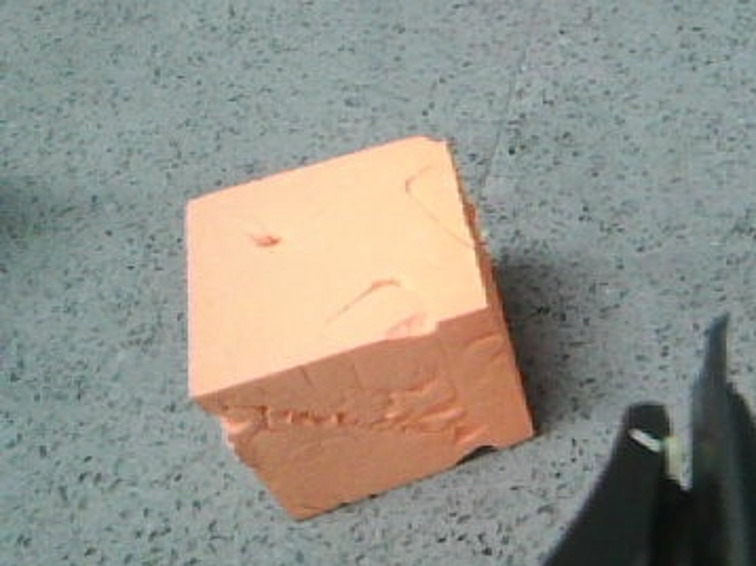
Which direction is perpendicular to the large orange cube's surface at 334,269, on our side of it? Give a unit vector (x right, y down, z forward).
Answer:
x=-0.27, y=-0.60, z=-0.75
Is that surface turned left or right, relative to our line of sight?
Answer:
Left
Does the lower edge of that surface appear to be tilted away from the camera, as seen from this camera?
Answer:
No
